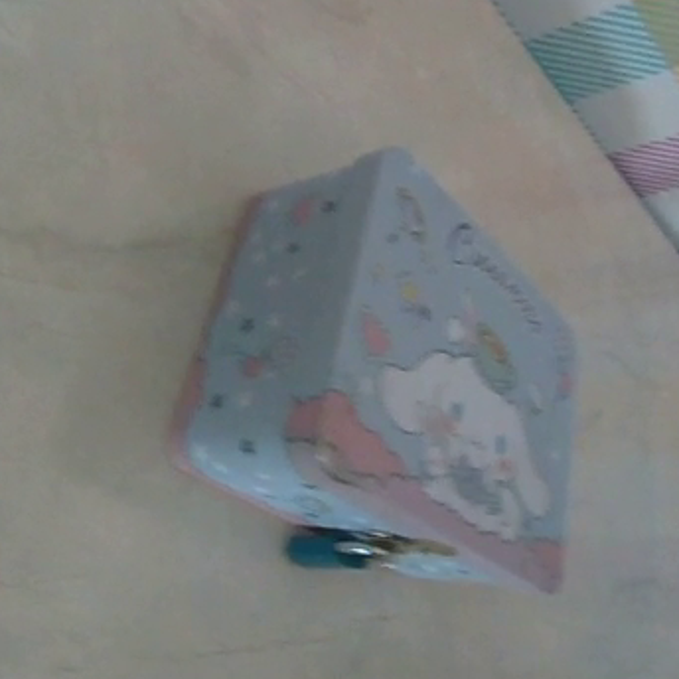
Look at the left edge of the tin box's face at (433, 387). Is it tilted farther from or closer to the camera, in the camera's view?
closer

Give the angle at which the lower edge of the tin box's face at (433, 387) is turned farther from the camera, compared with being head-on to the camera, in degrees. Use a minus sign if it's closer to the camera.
-7

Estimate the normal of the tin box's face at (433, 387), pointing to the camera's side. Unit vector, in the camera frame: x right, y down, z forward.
x=0.76, y=-0.10, z=-0.64

